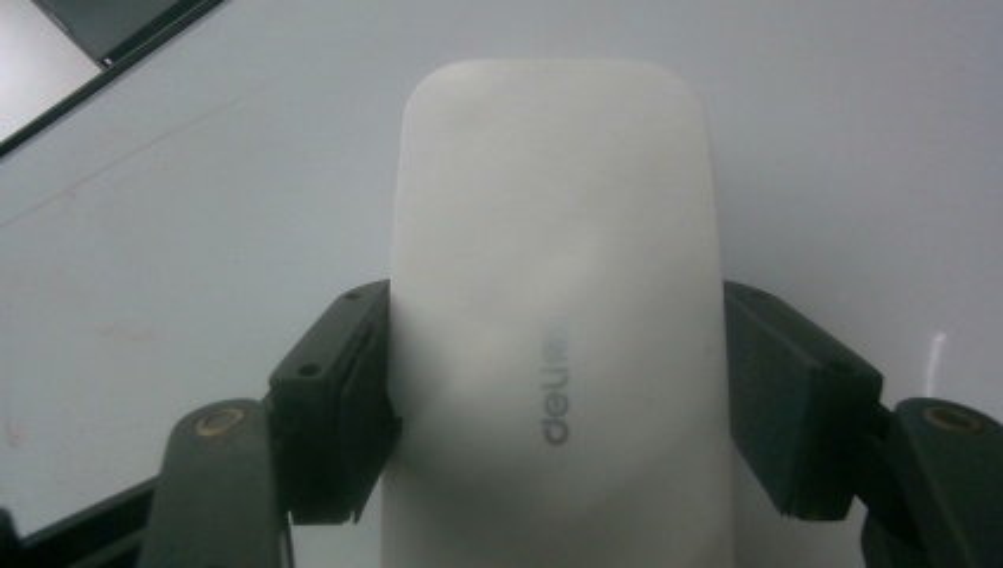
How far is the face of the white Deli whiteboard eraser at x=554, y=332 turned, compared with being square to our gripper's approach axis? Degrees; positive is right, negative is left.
-3

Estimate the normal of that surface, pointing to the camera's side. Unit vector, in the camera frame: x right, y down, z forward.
(-0.05, -0.20, -0.98)

